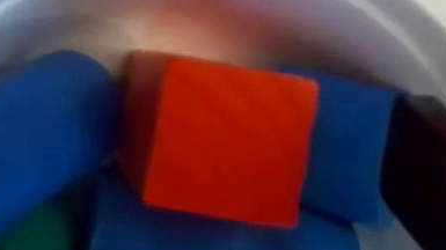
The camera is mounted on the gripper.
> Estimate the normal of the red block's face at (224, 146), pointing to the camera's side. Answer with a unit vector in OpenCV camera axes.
[0.22, 0.12, -0.97]
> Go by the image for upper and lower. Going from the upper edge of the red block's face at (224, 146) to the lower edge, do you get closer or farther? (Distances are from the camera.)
Farther
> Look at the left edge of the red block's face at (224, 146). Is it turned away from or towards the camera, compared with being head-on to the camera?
Towards
